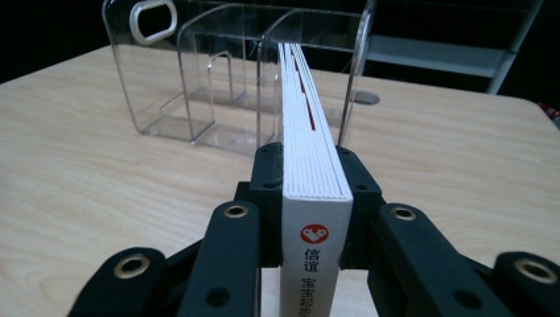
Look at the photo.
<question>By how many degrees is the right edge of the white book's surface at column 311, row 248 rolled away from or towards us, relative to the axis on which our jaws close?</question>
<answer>0 deg</answer>
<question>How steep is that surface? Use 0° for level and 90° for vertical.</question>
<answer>81 deg</answer>
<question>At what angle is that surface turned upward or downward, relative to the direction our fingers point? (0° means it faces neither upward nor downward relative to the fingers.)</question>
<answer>Down by 11 deg</answer>
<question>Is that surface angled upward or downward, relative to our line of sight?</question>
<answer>Down</answer>
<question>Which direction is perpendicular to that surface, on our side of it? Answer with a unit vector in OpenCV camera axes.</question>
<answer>x=0.01, y=0.49, z=-0.87</answer>
